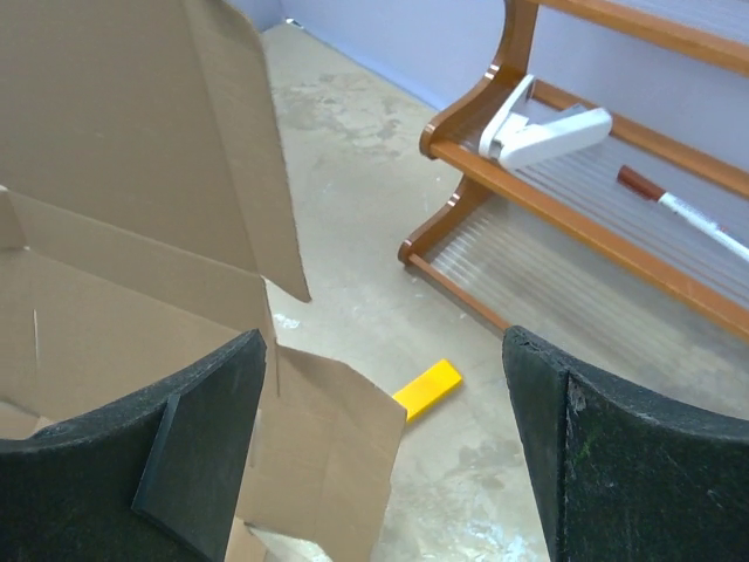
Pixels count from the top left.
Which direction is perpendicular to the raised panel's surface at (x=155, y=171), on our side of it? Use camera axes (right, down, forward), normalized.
[-0.41, 0.62, -0.67]
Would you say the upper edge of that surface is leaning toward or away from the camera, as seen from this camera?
toward
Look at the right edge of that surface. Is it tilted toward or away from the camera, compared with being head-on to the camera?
toward
